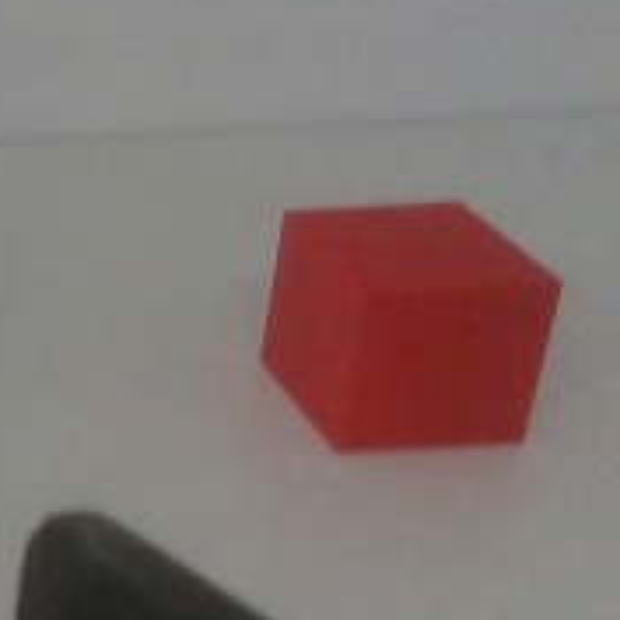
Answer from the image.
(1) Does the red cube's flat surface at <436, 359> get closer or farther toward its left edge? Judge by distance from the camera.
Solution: Closer.
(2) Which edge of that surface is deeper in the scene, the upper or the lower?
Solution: Lower.
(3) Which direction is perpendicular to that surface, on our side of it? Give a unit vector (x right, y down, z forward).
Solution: (0.34, 0.44, -0.83)
